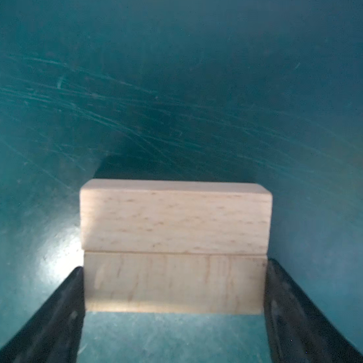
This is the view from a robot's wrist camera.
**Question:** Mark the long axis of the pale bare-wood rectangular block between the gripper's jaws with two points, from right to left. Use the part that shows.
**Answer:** (271, 285) and (79, 284)

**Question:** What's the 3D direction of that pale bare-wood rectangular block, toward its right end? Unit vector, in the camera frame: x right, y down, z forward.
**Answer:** [0.99, 0.01, 0.11]

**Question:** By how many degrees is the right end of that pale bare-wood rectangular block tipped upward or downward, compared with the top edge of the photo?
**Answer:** 0 degrees.

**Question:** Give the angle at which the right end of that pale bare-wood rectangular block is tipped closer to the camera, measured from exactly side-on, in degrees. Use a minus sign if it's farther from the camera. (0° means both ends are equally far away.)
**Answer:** -5

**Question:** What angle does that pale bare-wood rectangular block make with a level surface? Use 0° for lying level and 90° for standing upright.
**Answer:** 1 degree.

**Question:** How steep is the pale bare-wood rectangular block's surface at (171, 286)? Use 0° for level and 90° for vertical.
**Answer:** 5 degrees.

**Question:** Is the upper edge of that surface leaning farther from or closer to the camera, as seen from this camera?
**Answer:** Closer.

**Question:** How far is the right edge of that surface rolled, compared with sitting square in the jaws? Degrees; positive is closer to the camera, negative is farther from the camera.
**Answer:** -1

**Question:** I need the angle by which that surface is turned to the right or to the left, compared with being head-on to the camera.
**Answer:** Right by 4 degrees.

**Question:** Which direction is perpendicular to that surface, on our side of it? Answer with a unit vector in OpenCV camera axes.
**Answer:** [0.10, 0.18, -0.98]

